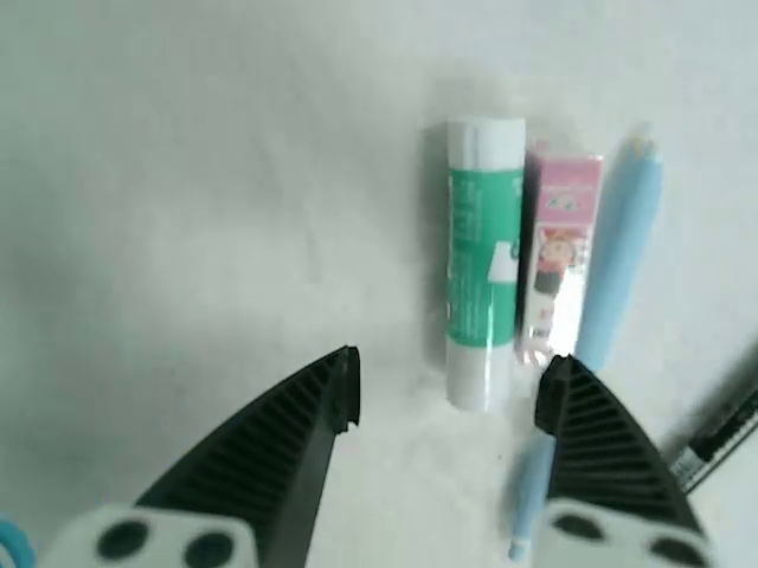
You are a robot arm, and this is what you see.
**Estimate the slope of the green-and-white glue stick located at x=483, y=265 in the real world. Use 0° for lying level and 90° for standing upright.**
4 deg.

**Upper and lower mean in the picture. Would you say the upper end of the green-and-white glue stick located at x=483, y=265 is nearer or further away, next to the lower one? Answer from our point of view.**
Nearer.

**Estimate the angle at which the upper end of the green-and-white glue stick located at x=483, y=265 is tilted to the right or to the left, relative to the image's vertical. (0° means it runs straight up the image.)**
Right by 2 deg.

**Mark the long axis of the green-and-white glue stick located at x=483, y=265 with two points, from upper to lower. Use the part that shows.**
x=488, y=116 and x=478, y=411

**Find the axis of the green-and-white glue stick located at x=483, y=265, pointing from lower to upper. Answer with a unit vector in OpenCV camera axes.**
x=-0.05, y=-0.91, z=-0.41

